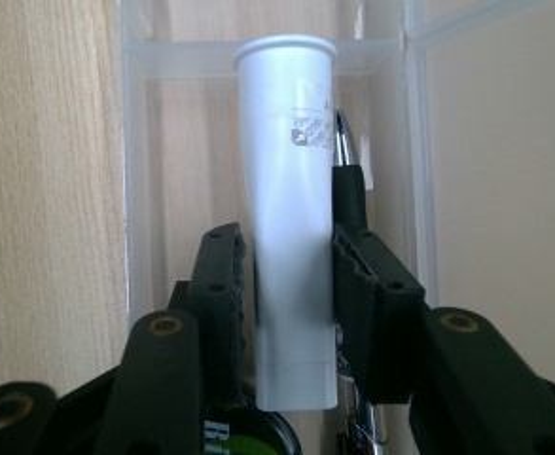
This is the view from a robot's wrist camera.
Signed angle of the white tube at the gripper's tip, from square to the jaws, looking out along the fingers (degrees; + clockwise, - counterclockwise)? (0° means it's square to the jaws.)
-4
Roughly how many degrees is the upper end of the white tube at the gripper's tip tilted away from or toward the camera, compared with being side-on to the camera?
toward by 7 degrees
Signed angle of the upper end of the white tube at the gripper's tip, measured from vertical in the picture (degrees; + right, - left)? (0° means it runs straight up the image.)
-3
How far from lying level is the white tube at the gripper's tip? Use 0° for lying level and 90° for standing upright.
7 degrees
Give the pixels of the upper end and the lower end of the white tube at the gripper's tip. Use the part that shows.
(285, 35) and (302, 410)
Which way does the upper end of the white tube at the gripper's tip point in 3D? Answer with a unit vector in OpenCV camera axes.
(-0.05, -0.99, -0.11)
